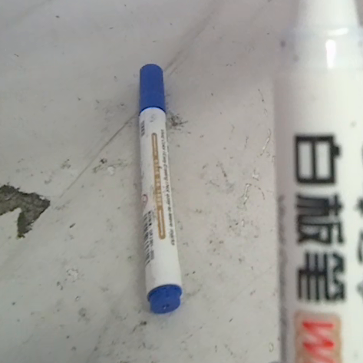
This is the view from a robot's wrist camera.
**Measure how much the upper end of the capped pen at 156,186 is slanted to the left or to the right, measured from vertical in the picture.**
To the left by 3°.

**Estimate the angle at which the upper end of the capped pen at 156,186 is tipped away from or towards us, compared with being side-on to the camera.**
Away from us by 41°.

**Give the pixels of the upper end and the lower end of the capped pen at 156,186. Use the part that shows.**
149,64 and 164,313

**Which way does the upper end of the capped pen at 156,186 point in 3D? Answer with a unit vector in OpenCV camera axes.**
[-0.09, -0.77, 0.63]

